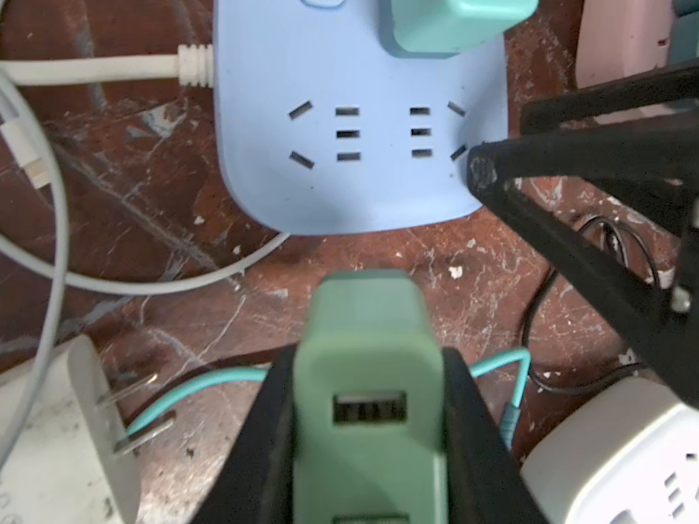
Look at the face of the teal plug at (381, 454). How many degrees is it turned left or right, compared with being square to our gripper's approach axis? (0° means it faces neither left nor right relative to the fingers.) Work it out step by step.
Normal (right, down, forward): (-0.03, 0.23, -0.97)
Fingers: (0.03, -0.69, 0.73)
Result: 1 degree right
